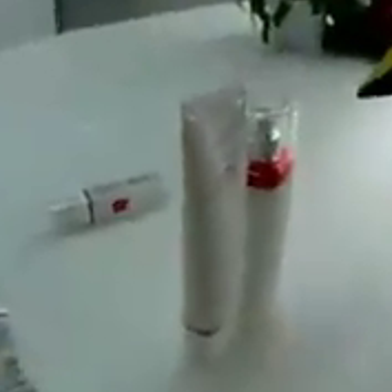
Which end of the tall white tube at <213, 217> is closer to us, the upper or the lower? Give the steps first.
Ends: lower <210, 344>; upper <214, 89>
Axis, upper to lower (right, down, forward): [0.01, 0.87, 0.50]
Result: The upper end
